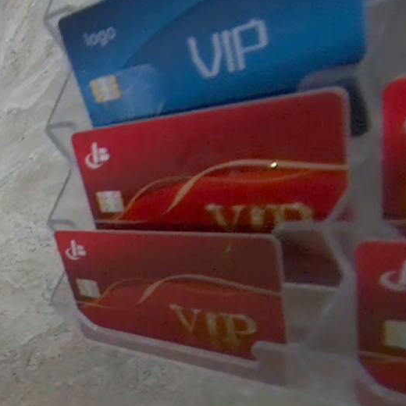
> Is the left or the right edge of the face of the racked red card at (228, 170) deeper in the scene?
the left edge
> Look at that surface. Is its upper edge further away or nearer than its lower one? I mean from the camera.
nearer
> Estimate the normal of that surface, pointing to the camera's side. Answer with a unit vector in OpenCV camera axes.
(-0.58, 0.51, -0.63)
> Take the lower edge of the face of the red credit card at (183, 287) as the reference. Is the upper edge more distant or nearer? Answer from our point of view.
nearer
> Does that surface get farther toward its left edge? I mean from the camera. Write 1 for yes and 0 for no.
1
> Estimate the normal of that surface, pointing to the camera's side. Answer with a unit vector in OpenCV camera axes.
(-0.58, 0.51, -0.64)
